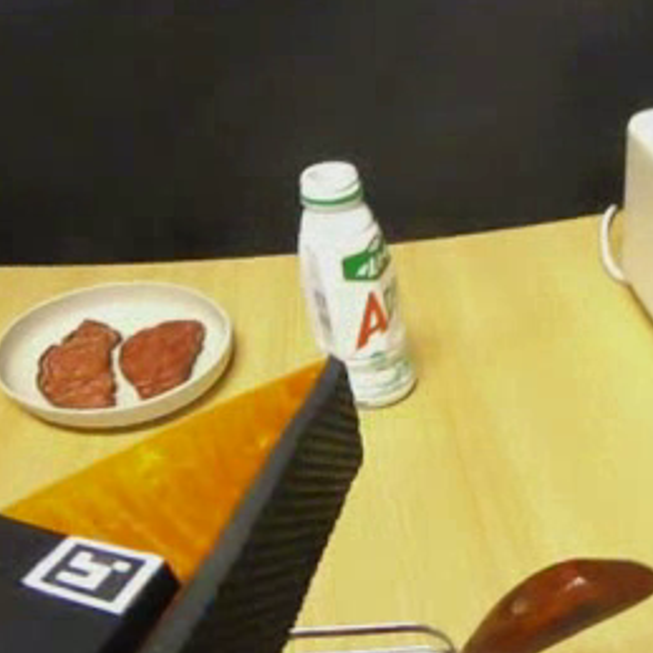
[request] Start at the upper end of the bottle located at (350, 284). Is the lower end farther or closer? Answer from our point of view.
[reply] Farther.
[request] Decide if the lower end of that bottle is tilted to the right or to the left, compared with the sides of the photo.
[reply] Right.
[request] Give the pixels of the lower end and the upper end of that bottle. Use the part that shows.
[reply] (387, 404) and (318, 163)
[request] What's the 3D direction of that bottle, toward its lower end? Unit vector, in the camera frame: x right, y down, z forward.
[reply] (0.22, 0.84, 0.50)
